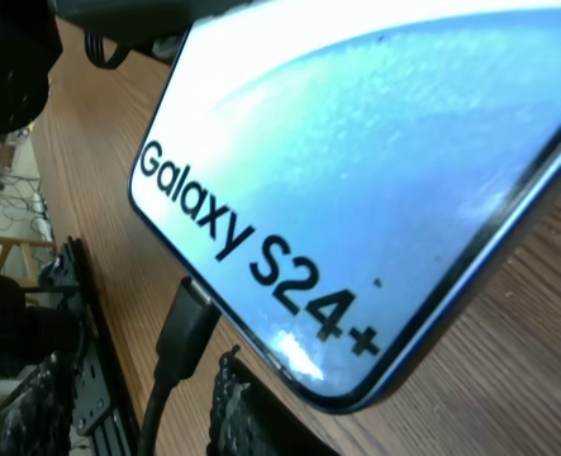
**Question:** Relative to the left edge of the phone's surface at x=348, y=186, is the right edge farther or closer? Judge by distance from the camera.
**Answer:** Closer

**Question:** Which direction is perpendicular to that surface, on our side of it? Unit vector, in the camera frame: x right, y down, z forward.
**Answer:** [-0.59, -0.11, -0.80]

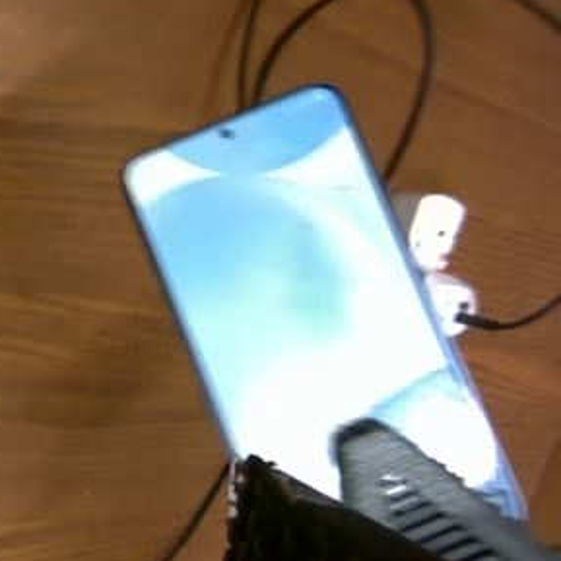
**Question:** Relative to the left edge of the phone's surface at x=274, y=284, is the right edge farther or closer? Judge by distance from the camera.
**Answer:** Farther

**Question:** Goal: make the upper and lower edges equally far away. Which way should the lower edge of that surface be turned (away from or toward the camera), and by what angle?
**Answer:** Turn it 4 degrees toward the camera

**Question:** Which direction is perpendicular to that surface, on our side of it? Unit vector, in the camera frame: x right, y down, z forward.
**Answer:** [0.20, 0.07, -0.98]

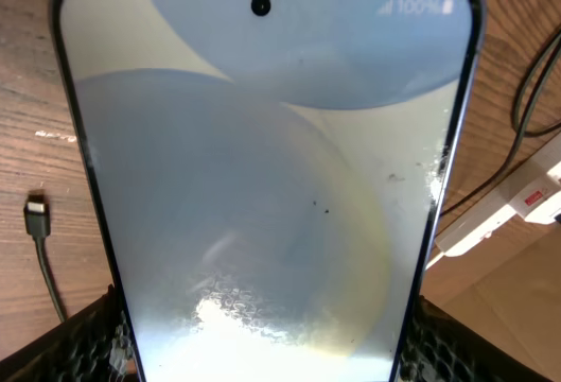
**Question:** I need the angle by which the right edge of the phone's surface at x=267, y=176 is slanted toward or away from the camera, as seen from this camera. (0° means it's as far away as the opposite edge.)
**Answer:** 0 degrees

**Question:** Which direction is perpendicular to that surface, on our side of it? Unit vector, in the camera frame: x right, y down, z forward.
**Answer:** [0.04, 0.40, -0.92]

